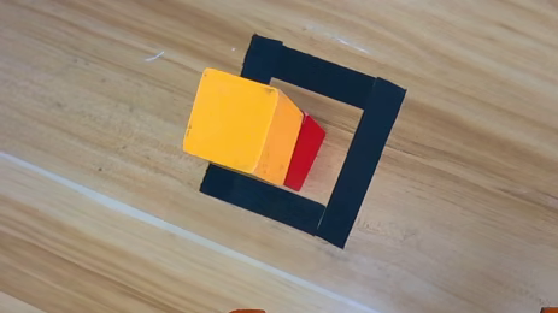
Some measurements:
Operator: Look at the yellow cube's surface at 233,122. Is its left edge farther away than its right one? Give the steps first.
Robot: Normal (right, down, forward): [-0.38, -0.17, -0.91]
Result: yes
